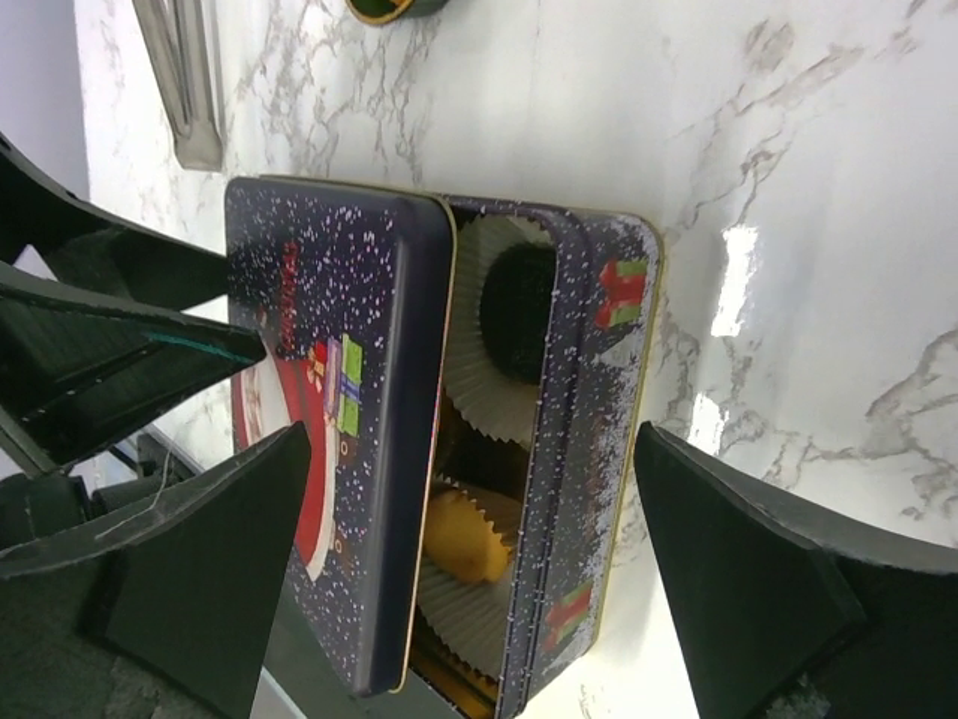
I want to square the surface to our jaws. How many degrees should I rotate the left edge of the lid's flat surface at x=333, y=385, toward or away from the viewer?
turn it toward the viewer by 51 deg
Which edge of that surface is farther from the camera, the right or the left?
the left edge
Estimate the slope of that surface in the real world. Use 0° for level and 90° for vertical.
8 deg
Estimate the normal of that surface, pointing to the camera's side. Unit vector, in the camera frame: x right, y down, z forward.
x=-0.77, y=0.06, z=-0.63
